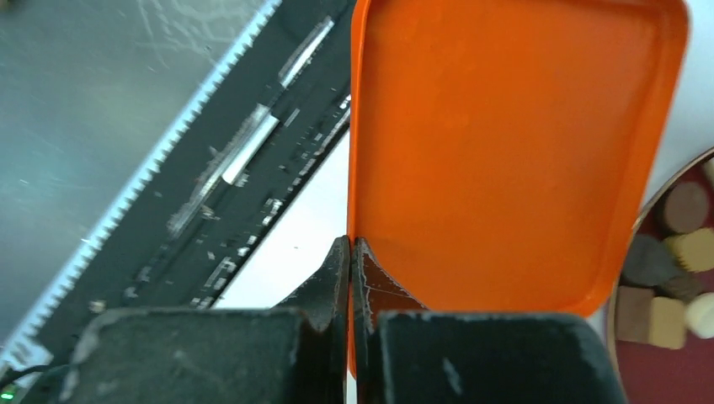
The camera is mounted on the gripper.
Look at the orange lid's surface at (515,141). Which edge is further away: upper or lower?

the lower edge

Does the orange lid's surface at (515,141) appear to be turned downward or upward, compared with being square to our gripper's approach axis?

upward

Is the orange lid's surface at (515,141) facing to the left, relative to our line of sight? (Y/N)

N

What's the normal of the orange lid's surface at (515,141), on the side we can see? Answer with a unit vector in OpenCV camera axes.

[0.29, 0.32, -0.90]

